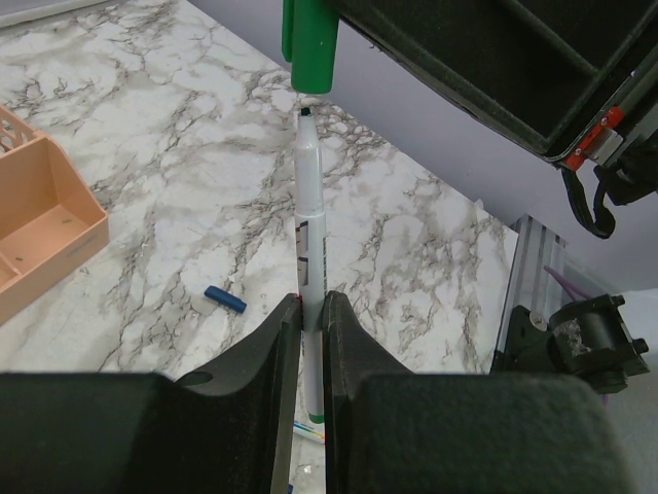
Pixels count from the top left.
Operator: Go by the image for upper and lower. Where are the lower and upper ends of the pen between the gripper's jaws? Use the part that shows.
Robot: (314, 423) and (307, 108)
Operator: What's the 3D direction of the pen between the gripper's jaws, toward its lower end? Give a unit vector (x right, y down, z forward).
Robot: x=0.00, y=0.92, z=0.40
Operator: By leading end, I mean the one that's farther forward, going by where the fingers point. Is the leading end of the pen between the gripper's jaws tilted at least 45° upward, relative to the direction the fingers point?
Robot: Yes.
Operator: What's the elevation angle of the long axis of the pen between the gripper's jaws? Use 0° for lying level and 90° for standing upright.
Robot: 53°.
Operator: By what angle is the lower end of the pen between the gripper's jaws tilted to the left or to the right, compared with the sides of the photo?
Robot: 1° right.
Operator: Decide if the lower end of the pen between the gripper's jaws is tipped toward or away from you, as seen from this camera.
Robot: Away.
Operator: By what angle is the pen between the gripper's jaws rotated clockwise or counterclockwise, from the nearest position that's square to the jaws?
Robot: 0°.
